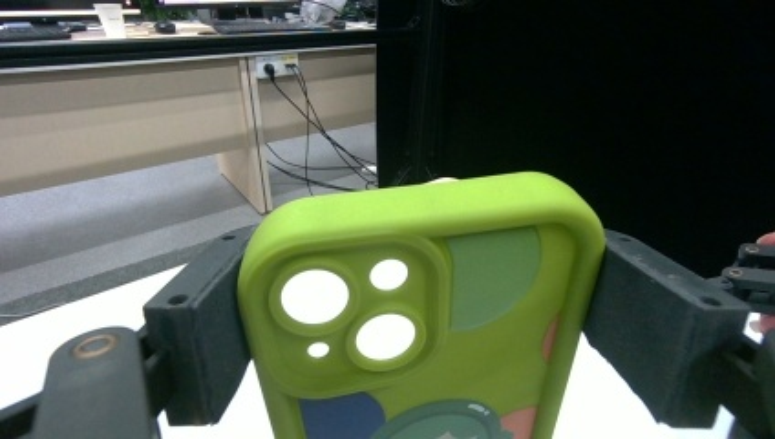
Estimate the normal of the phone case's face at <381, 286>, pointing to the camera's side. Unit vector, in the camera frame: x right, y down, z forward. x=0.15, y=0.38, z=-0.91
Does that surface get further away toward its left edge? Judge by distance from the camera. No
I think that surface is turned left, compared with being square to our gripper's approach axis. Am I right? No
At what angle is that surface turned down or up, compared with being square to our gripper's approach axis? Down by 5°
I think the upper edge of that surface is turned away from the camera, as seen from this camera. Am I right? No
